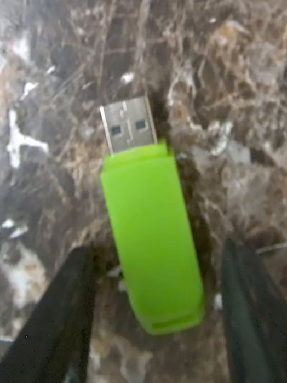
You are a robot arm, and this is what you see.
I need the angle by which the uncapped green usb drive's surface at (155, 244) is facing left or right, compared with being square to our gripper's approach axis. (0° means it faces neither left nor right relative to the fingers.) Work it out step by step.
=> Normal (right, down, forward): (-0.05, 0.38, -0.92)
Fingers: (0.04, -0.72, 0.70)
Result: 0 degrees
